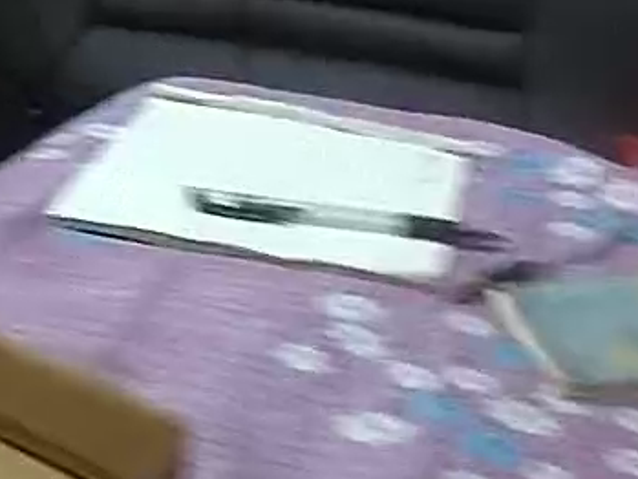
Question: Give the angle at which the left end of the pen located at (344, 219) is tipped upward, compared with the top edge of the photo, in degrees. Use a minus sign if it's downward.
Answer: 7

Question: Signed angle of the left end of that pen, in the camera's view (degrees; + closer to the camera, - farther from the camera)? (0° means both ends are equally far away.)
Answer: 0

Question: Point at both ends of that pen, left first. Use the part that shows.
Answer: (185, 202) and (502, 240)

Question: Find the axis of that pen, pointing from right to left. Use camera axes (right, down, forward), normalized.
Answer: x=-1.00, y=-0.09, z=0.02

